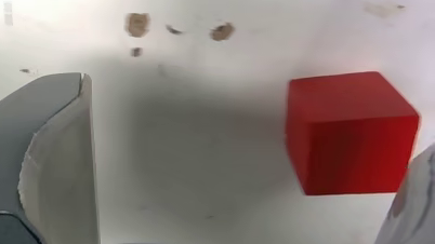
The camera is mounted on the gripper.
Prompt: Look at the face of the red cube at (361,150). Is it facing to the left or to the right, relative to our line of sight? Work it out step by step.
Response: Normal (right, down, forward): [0.08, 0.50, -0.86]
Result: To the right

